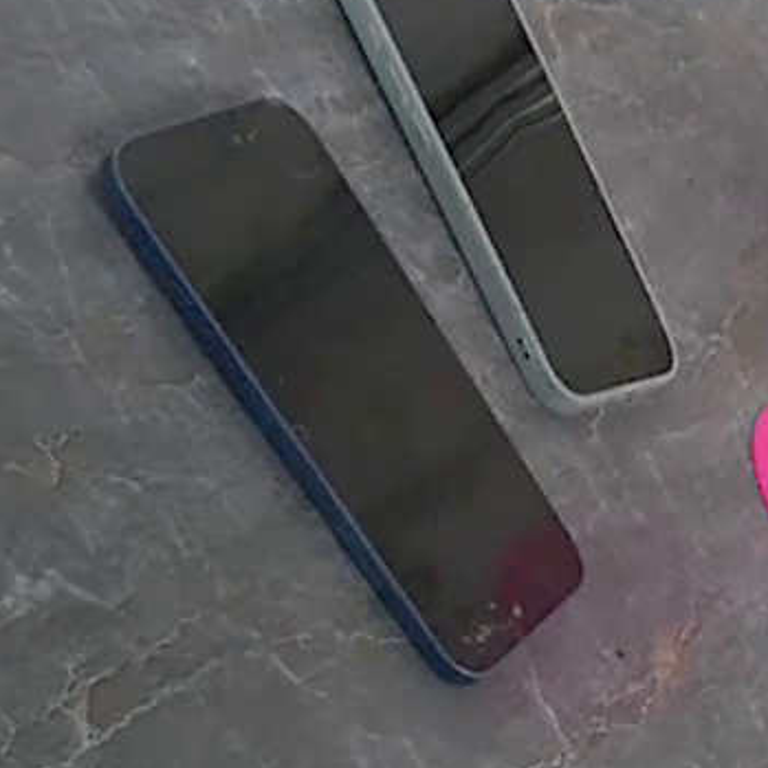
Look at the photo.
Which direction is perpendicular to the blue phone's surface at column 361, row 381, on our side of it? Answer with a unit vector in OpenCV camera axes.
[0.60, -0.44, -0.67]
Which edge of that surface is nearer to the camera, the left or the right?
Left.
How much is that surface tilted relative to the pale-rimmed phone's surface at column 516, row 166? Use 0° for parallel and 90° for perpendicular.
1°.
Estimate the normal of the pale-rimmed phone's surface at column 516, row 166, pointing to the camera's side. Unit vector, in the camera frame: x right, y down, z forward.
[0.61, -0.45, -0.65]
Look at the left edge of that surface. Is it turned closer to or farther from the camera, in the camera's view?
Closer.
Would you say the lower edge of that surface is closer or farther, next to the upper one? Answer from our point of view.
Closer.
